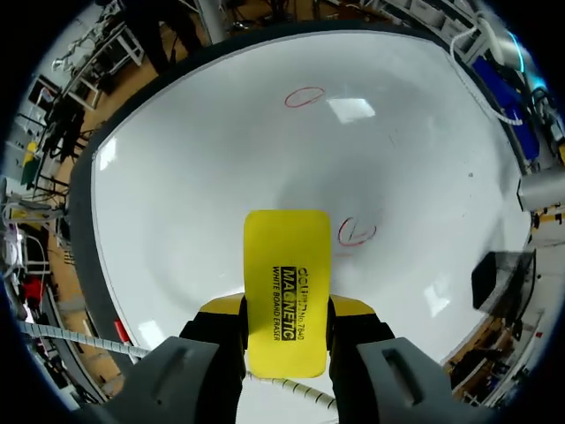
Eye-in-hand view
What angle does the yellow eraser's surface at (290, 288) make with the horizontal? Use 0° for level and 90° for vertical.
5 deg
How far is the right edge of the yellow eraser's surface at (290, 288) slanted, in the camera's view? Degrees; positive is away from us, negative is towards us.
0
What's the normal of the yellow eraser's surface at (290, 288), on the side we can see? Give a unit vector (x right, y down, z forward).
[-0.04, -0.22, -0.98]
